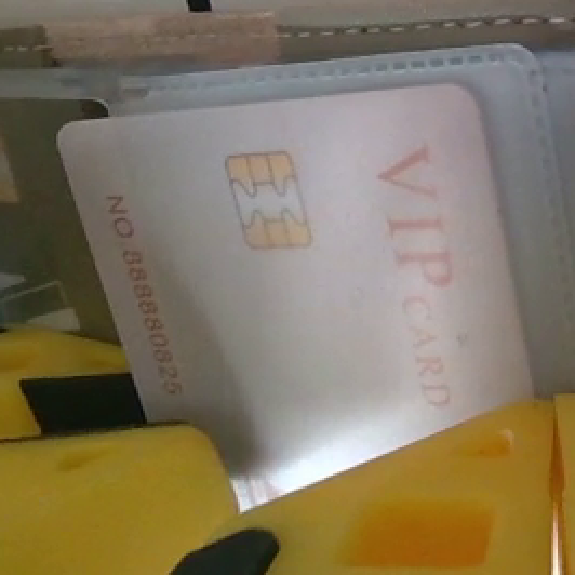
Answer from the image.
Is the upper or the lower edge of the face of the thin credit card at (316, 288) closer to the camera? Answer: upper
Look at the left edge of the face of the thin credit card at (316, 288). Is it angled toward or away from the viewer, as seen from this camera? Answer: away
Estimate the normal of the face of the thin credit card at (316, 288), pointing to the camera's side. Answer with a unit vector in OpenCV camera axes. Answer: (-0.50, 0.46, -0.73)
